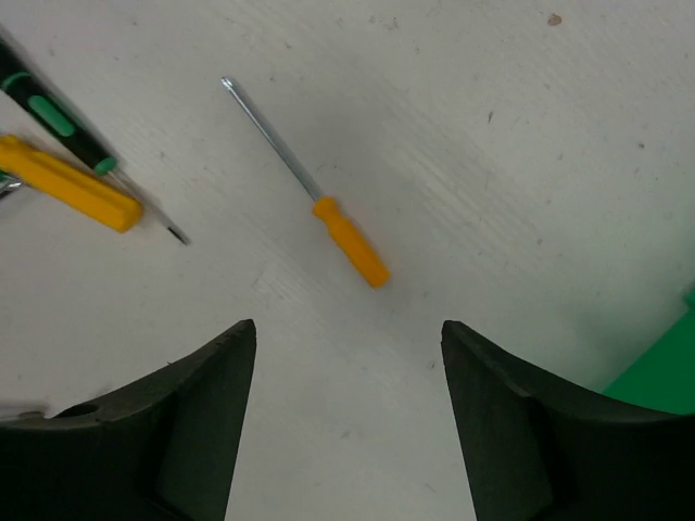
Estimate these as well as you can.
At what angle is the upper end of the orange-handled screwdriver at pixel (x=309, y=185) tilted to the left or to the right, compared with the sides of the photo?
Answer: To the left by 37 degrees
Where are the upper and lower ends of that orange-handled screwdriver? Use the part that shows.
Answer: (x=225, y=76) and (x=384, y=284)
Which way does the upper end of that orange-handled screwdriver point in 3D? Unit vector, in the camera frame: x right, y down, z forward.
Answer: x=-0.61, y=-0.79, z=-0.12
